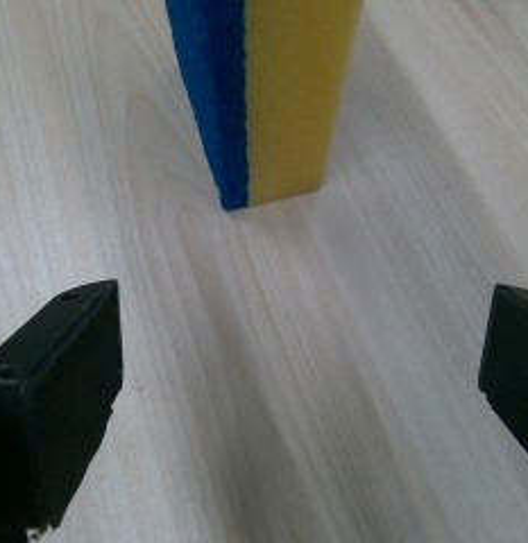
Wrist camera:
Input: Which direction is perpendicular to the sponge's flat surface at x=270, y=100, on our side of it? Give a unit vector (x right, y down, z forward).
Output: (0.26, 0.90, -0.35)
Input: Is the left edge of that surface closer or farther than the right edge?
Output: closer
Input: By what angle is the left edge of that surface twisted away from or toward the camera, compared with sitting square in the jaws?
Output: 15 degrees toward
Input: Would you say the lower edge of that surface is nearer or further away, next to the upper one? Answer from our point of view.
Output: further away
